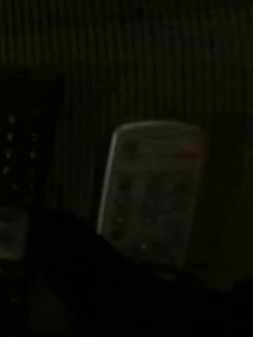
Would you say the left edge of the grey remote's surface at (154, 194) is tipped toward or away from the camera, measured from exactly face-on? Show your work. Normal (right, down, forward): x=0.20, y=0.30, z=-0.93
Result: toward the camera
